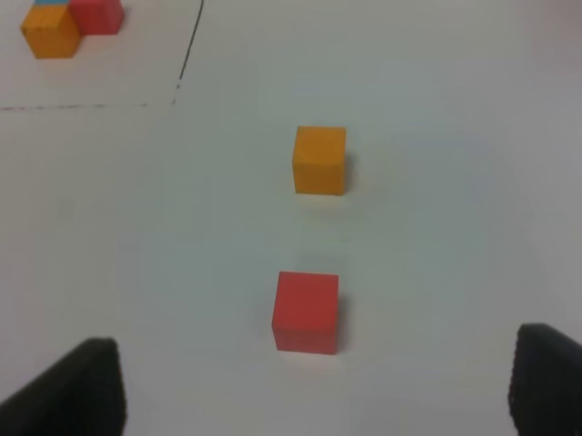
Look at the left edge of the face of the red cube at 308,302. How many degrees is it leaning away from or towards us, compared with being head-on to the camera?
2° away

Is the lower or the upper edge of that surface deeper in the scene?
upper

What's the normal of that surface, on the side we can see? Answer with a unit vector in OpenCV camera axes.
(-0.07, -0.55, -0.83)

